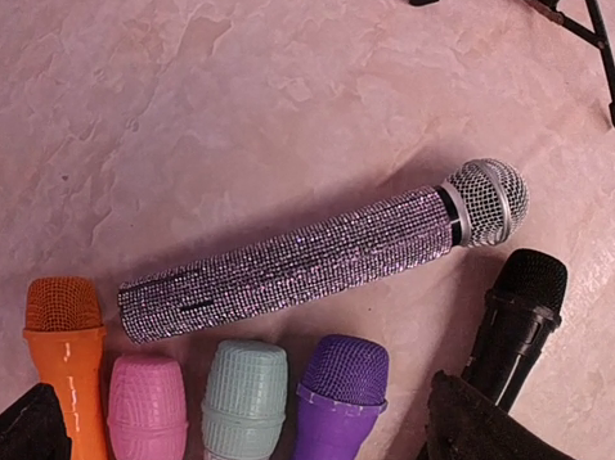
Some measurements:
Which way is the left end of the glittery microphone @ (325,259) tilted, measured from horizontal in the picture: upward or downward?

downward

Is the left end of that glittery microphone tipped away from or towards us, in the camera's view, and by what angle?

towards us by 5°

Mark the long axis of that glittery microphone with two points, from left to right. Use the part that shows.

(121,318) and (525,186)

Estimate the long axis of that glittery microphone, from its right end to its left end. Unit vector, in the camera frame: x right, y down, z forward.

[-0.95, 0.30, -0.05]

